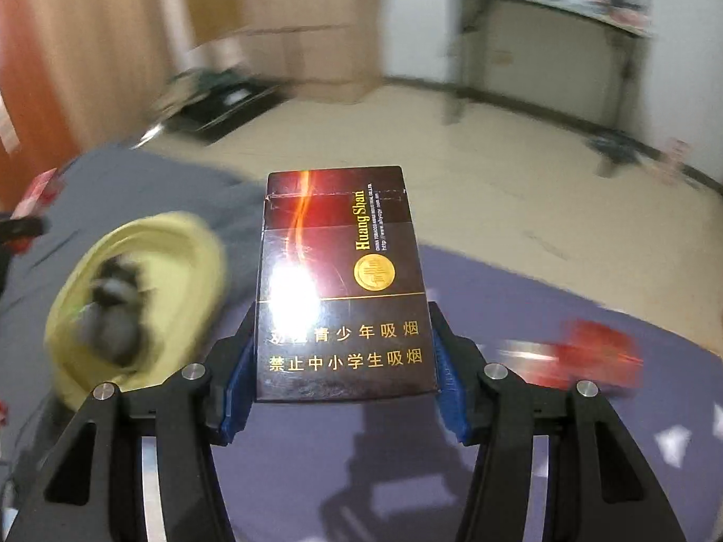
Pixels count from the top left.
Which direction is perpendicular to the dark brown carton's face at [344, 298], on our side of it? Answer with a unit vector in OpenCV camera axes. [0.04, -0.38, -0.92]
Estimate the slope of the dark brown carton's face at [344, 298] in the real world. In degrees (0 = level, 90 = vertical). 15 deg
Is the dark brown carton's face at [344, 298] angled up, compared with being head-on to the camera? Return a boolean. true
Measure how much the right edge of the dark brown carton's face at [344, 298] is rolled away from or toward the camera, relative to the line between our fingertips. 0 deg
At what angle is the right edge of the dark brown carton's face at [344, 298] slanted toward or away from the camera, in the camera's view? 0 deg
